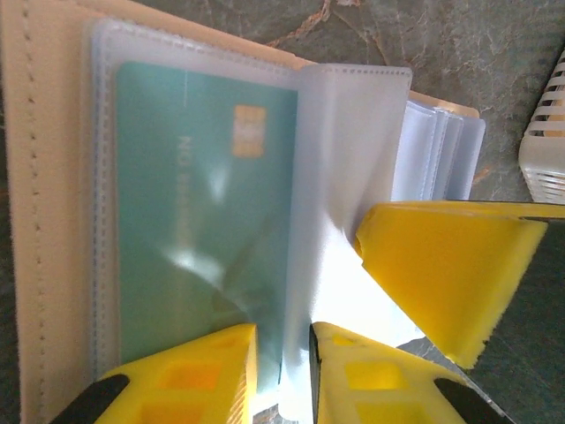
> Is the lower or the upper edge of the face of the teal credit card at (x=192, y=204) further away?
the lower edge
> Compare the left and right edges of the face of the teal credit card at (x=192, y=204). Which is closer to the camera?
the left edge
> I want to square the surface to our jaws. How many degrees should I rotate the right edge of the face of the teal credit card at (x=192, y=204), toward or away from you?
turn it toward me by 41 degrees
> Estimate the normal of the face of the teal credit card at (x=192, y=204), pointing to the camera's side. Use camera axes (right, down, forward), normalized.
[0.65, 0.19, -0.74]
